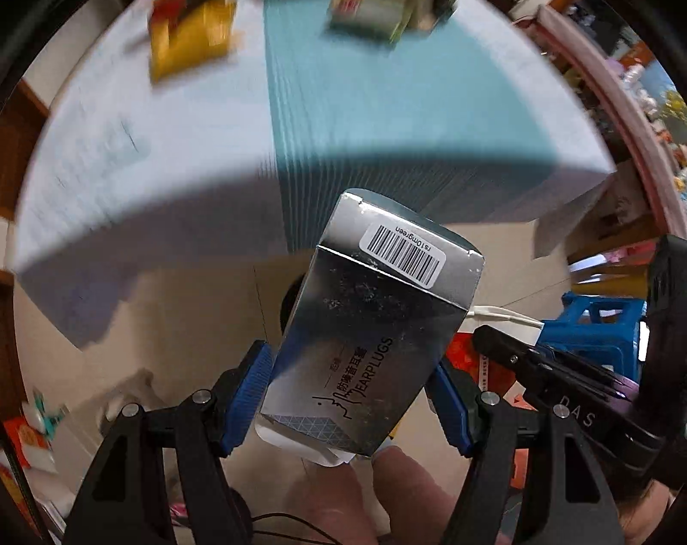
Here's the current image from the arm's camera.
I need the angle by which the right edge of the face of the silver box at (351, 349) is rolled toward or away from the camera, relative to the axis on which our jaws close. 8 degrees toward the camera
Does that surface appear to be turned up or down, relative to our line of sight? down
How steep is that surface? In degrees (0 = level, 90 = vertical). 28 degrees
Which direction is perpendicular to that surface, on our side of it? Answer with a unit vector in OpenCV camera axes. [-0.12, 0.23, -0.96]
